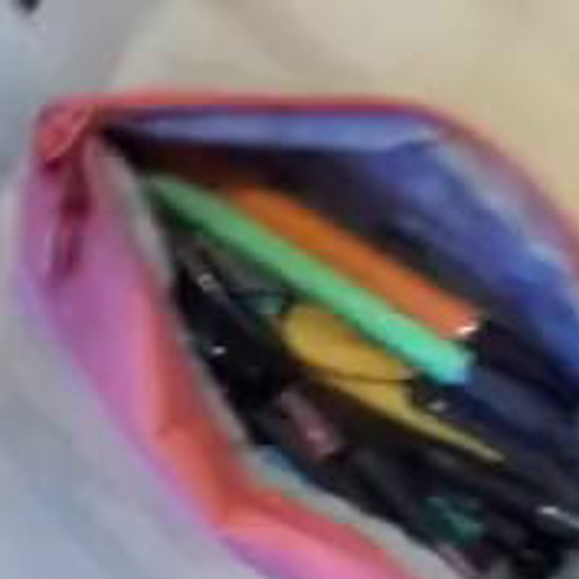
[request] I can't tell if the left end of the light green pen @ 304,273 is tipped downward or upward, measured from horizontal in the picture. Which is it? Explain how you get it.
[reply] Ends: left 150,176; right 467,375
Result: Upward.
